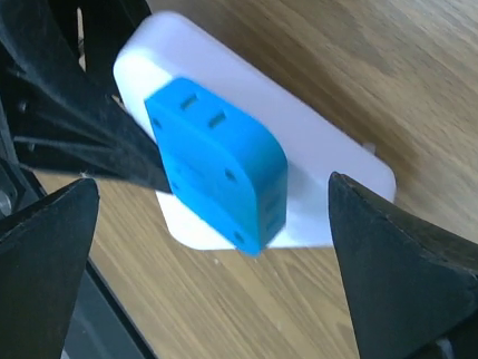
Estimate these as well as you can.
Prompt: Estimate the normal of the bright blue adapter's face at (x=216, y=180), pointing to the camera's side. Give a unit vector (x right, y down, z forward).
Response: x=-0.64, y=0.62, z=-0.45

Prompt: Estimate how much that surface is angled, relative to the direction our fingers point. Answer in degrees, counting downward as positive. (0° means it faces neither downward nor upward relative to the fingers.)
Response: -2

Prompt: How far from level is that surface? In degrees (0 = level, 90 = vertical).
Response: 26 degrees.

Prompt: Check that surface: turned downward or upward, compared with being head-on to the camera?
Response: Downward.

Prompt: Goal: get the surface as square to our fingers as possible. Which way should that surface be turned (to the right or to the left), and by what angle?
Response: Turn it to the right by 41 degrees.

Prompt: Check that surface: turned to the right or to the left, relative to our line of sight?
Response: To the left.

